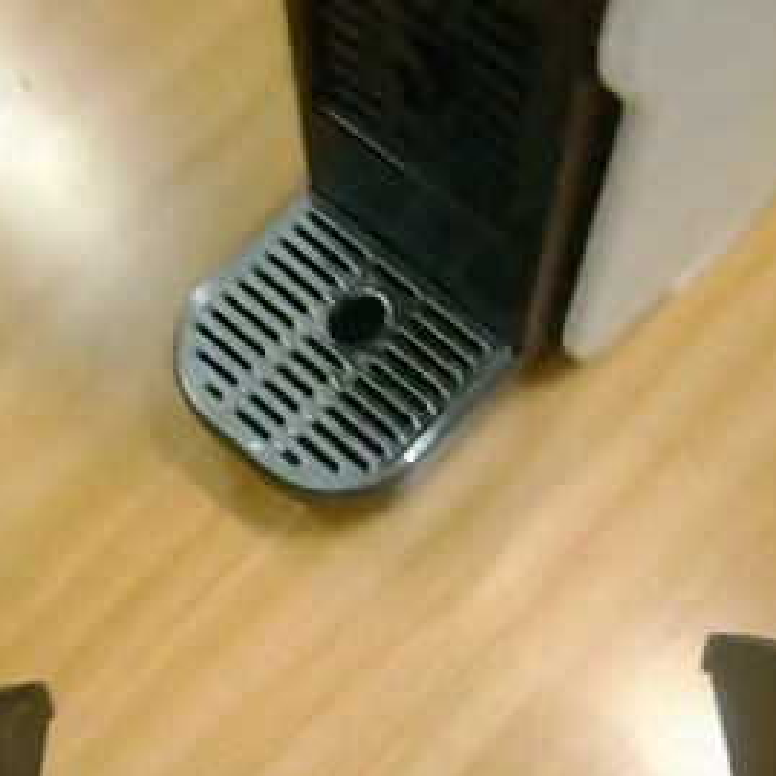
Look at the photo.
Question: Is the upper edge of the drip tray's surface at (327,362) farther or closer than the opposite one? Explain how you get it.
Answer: Normal (right, down, forward): [-0.02, -0.54, -0.84]
Result: farther

